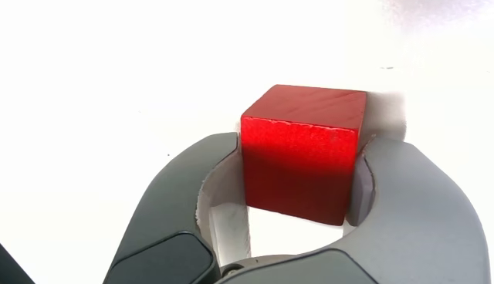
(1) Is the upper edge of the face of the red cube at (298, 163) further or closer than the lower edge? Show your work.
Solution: Normal (right, down, forward): x=-0.39, y=0.39, z=-0.84
Result: closer
